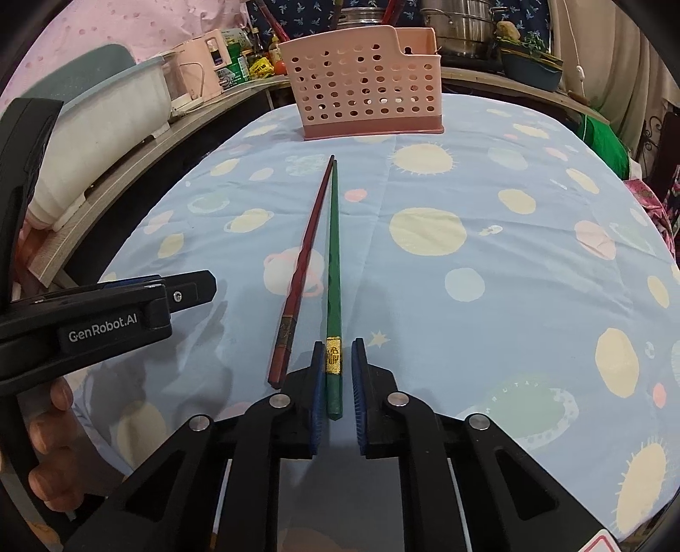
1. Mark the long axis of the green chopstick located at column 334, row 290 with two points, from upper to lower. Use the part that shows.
column 334, row 159 and column 334, row 420
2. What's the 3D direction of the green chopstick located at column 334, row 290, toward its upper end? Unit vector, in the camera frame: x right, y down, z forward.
[-0.01, -0.76, 0.66]
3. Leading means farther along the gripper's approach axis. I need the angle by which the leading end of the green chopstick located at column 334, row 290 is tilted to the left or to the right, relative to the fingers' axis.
Left by 1 deg
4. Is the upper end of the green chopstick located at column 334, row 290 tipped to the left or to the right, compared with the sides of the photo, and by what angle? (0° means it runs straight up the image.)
0 deg
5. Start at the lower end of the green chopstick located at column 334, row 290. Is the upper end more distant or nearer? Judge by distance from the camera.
More distant
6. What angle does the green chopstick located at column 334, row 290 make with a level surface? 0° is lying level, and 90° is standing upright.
1 deg
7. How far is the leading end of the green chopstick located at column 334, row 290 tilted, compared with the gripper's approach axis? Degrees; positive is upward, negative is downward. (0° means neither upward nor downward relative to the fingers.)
36
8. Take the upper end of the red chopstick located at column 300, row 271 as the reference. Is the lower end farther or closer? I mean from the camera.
Closer
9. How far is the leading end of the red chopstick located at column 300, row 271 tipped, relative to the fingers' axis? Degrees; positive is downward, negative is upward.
-37
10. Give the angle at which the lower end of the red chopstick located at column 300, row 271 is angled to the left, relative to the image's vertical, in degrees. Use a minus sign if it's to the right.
14
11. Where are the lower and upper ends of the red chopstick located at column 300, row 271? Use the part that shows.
column 274, row 389 and column 333, row 155
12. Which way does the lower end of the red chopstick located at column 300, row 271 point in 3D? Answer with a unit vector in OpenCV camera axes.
[-0.10, 0.76, -0.64]
